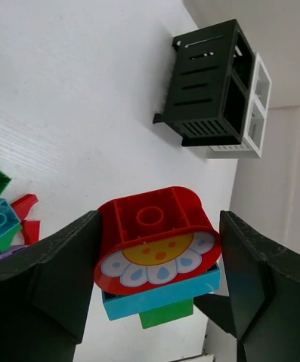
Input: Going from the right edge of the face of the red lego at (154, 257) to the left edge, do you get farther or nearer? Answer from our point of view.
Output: nearer
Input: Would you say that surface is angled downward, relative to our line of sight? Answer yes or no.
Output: yes
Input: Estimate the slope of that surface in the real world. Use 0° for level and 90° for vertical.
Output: 44 deg
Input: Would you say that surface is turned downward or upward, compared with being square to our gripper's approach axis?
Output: up
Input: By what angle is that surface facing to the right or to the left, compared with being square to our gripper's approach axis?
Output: right by 17 deg
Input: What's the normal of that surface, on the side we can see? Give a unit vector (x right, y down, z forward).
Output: [0.22, 0.52, -0.82]
